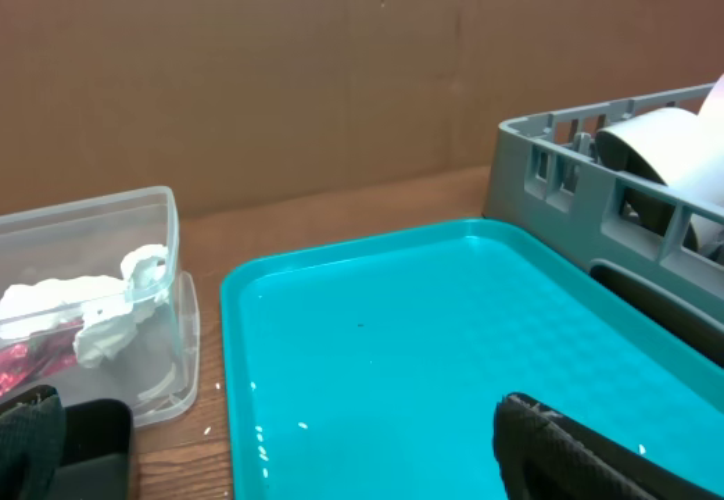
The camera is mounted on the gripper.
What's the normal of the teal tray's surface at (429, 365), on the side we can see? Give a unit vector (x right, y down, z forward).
(-0.06, -0.87, -0.50)
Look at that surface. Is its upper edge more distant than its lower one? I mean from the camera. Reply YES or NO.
YES
